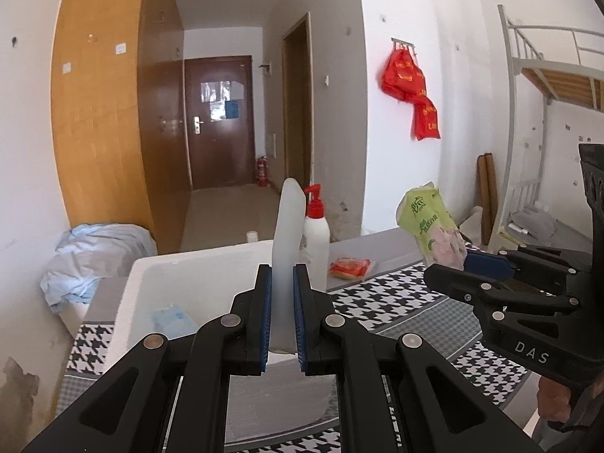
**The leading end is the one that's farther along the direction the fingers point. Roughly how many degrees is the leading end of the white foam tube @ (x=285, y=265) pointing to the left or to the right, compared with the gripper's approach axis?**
To the right by 6°

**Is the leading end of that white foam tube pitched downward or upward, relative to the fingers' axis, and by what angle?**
Upward by 35°

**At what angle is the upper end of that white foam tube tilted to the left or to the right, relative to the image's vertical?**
To the right by 5°

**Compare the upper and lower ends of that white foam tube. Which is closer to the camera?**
The lower end

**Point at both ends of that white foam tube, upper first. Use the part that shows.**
(x=293, y=178) and (x=277, y=352)

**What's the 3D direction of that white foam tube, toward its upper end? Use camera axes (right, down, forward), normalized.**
[0.04, -0.81, 0.58]

